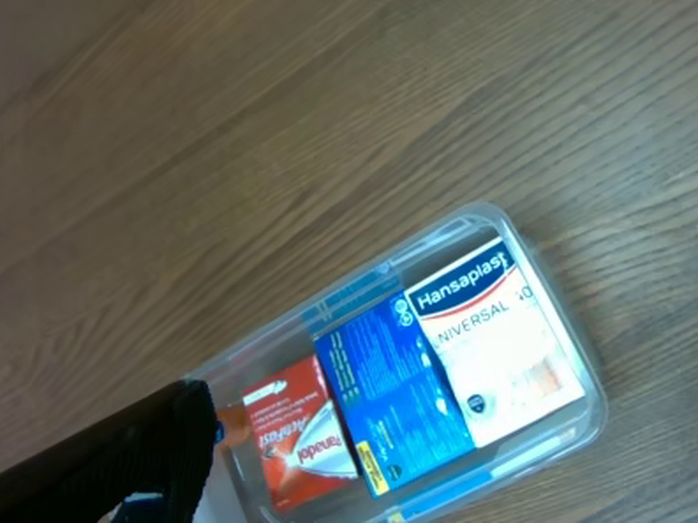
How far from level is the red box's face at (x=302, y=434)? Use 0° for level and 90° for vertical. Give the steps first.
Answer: Normal (right, down, forward): (-0.50, -0.07, -0.86)
Up: (-0.53, -0.01, -0.85)
Result: 4 deg
